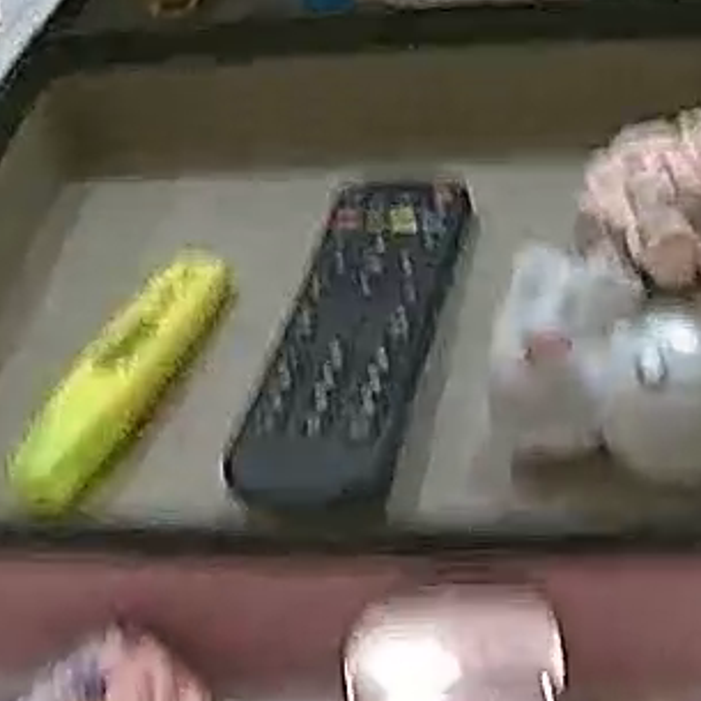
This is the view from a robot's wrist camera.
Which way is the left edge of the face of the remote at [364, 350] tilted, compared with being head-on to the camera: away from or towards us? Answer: away
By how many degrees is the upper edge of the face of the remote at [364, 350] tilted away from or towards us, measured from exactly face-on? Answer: 51° away
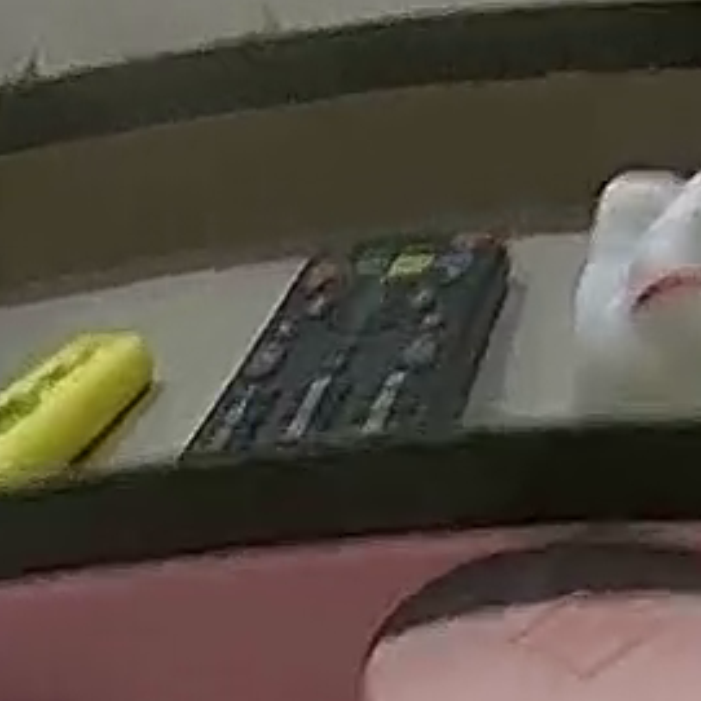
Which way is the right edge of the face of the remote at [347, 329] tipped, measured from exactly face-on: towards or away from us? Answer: towards
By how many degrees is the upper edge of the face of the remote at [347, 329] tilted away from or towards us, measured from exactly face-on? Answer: 70° away
